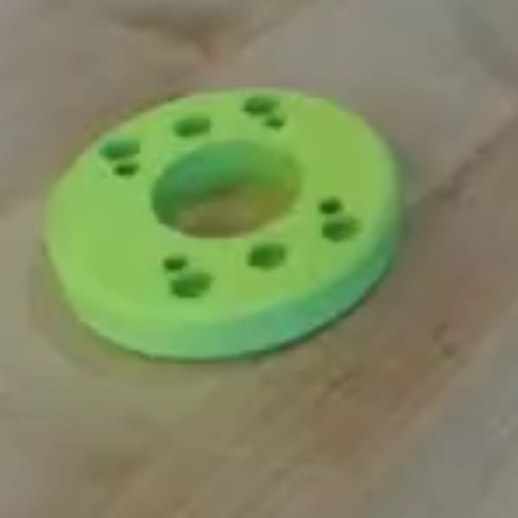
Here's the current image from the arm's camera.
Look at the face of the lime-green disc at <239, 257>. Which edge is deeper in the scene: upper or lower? the upper edge
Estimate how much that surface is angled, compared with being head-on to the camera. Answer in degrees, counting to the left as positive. 11
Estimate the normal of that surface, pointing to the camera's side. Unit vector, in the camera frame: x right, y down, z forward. x=-0.13, y=-0.67, z=-0.73
